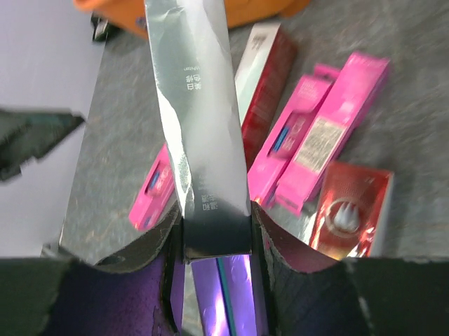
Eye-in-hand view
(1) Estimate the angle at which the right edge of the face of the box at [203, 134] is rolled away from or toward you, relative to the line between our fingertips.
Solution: away by 4°
